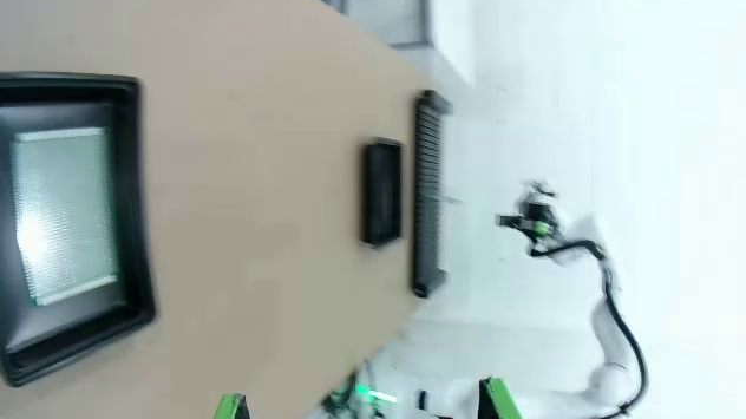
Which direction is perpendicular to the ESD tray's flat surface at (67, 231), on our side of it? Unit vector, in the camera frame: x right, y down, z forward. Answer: x=0.92, y=0.03, z=-0.40
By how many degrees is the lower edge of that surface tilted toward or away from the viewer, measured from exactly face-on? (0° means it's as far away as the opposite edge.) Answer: 2 degrees away
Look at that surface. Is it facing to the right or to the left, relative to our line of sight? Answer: Right
